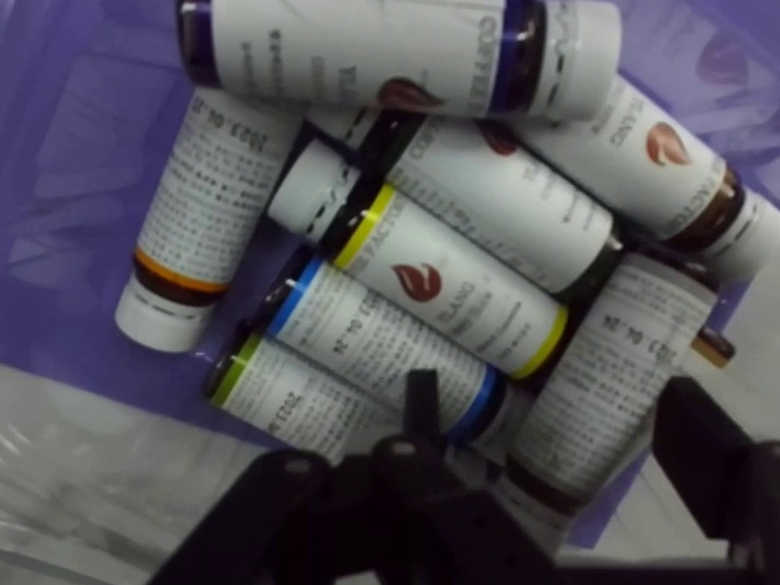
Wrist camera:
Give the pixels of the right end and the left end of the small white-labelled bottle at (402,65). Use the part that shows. (617,74) and (180,55)
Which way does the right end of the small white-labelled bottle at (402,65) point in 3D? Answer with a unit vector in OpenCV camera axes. x=1.00, y=0.01, z=0.04
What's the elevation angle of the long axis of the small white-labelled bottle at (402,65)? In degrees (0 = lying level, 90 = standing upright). 3°.
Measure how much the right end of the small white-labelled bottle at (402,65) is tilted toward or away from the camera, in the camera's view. 3° away.
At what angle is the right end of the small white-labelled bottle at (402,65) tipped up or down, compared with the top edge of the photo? 3° down.
